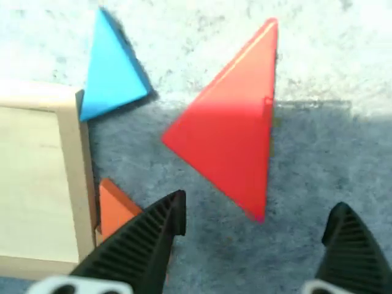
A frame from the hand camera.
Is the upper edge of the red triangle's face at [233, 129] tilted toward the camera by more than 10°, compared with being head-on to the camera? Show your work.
Normal (right, down, forward): x=-0.07, y=0.43, z=-0.90
Result: Yes

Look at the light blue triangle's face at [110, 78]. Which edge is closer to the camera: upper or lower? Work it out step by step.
Normal (right, down, forward): x=-0.06, y=0.44, z=-0.90
Result: Upper

